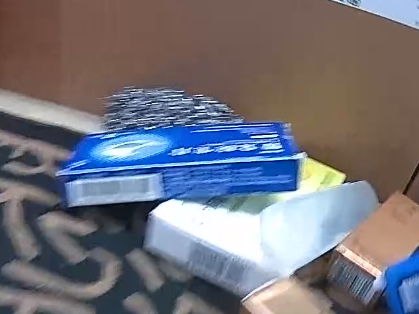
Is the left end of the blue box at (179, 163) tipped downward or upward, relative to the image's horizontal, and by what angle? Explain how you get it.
Ends: left (57, 177); right (302, 153)
Result: 6° down.
